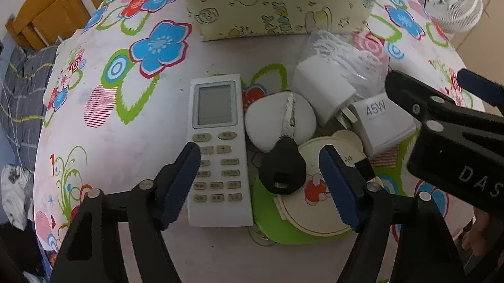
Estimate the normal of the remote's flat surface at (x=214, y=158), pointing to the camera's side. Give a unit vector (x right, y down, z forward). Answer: [-0.05, -0.30, -0.95]
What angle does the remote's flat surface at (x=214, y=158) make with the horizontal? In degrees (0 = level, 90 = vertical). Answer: 1 deg
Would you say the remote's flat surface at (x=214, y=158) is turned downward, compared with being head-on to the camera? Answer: No
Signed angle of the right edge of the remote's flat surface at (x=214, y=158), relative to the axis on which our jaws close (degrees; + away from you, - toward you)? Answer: -2
